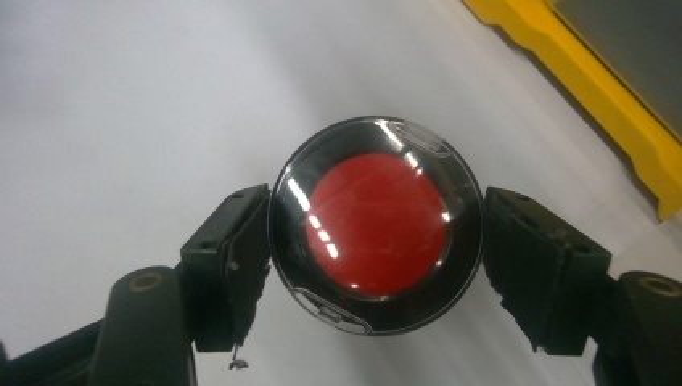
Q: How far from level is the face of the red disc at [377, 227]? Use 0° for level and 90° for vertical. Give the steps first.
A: Normal (right, down, forward): (0.01, -0.13, -0.99)
Up: (0.05, -0.25, -0.97)
Result: 8 degrees
